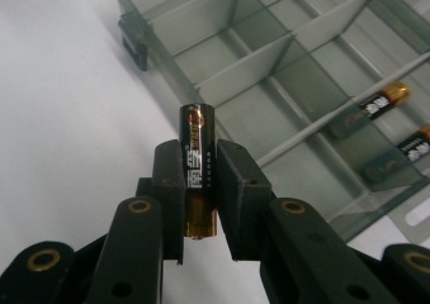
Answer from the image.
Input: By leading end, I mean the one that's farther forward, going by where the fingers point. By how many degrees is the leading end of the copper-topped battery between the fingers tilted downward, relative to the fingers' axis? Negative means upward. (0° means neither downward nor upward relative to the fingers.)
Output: -67
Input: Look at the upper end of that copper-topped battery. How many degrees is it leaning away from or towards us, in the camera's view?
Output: 1° away
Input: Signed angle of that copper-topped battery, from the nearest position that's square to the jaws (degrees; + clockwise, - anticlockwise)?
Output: -3
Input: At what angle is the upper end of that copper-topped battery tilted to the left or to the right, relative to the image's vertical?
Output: 3° left
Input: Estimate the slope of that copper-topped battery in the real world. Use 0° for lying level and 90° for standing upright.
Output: 12°
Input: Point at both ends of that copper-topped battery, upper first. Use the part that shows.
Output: 195,104 and 202,238
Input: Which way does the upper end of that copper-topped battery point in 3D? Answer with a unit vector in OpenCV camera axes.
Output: [-0.06, -1.00, 0.07]
